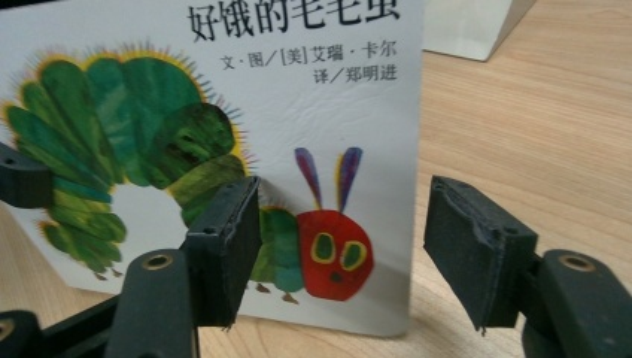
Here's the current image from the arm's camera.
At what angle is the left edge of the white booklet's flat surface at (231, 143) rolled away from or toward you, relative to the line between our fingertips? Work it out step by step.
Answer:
Normal (right, down, forward): x=-0.24, y=0.46, z=-0.85
Line between the fingertips: x=1.00, y=0.01, z=0.01
Result: Away by 14 degrees.
